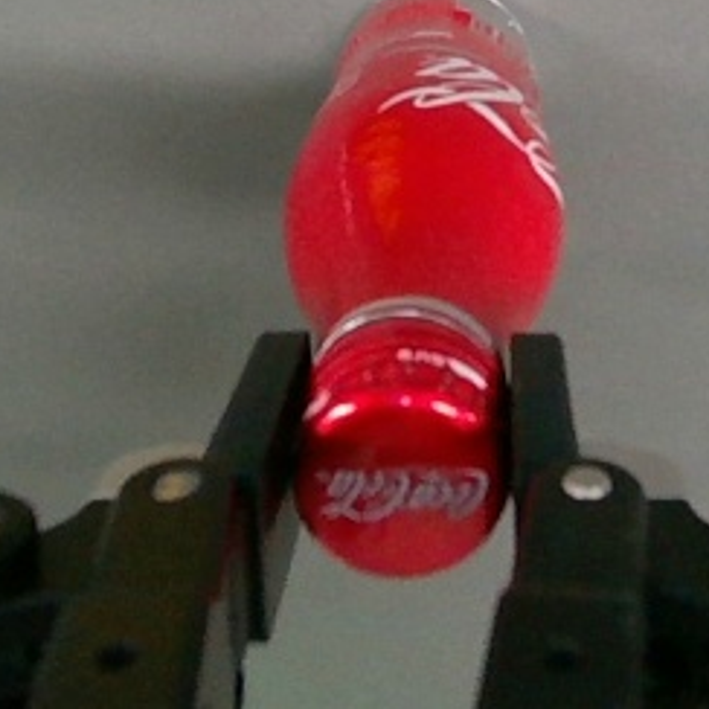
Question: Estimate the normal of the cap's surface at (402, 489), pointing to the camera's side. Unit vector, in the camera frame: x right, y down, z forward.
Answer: (-0.07, 0.46, -0.89)

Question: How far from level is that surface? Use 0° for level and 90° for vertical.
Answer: 2 degrees

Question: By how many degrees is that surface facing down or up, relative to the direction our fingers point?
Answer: down by 3 degrees

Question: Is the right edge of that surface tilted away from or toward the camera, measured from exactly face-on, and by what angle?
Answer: toward the camera by 2 degrees

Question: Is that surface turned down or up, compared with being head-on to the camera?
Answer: down

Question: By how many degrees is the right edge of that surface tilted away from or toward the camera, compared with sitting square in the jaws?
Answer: away from the camera by 2 degrees

